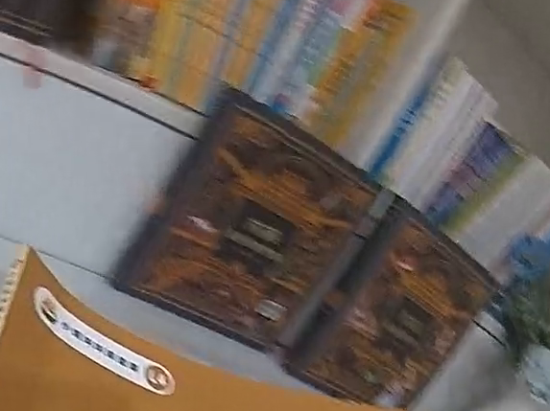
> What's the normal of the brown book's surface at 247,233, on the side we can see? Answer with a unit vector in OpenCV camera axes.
[0.31, 0.41, -0.86]
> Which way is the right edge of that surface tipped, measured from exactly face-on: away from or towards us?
Away.
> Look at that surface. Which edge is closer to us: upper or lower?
Upper.
